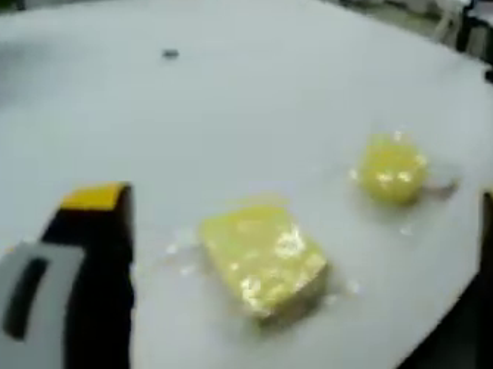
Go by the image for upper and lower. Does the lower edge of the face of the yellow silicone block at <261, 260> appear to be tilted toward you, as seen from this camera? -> Yes.
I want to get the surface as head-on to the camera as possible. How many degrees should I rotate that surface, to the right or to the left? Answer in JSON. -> {"turn": "left", "degrees": 2}
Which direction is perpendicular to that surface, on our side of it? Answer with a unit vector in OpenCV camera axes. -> x=0.01, y=-0.66, z=-0.75
